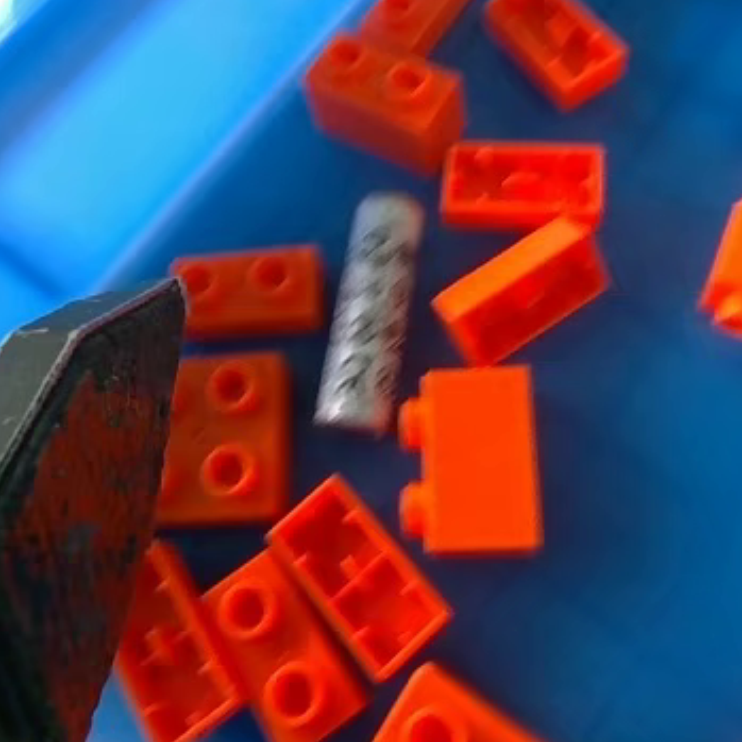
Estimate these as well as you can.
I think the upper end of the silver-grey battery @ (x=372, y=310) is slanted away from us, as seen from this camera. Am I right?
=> yes
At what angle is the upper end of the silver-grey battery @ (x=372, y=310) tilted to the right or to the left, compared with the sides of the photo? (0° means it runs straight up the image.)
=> 10° right
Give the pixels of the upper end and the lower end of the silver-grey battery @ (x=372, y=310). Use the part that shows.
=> (x=393, y=192) and (x=350, y=430)
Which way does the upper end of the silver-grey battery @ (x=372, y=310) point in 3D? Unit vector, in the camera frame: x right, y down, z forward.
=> [0.17, -0.95, 0.26]
